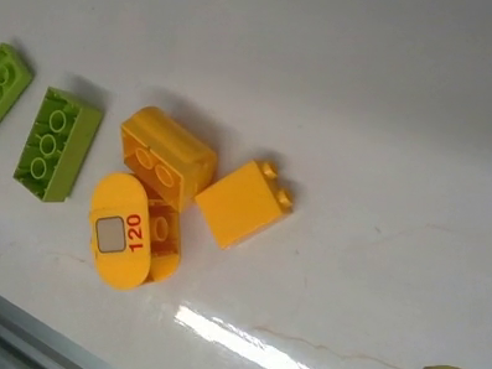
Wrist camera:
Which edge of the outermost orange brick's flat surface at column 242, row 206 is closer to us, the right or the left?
Right
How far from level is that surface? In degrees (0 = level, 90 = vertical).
1 deg
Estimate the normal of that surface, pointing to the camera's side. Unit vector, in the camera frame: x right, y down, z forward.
(-0.39, -0.05, -0.92)
